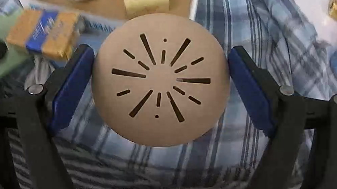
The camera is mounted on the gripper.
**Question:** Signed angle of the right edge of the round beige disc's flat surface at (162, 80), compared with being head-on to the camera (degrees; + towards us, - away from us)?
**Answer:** -1

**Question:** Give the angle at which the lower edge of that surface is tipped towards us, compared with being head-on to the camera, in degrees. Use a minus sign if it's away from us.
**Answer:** 4

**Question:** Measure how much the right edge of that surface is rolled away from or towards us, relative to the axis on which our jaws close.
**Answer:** 0°

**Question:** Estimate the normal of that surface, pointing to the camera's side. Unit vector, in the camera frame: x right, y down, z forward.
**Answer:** x=0.05, y=0.00, z=-1.00

